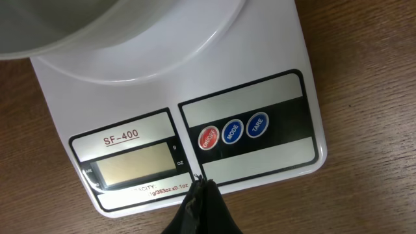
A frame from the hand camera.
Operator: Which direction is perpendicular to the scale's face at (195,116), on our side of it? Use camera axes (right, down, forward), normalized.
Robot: x=-0.08, y=0.23, z=-0.97
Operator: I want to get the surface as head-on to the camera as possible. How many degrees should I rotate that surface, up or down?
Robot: Turn it up by 13 deg.
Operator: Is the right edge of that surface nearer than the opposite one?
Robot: Yep.
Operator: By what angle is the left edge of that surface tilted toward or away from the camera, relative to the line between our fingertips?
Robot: Away by 5 deg.
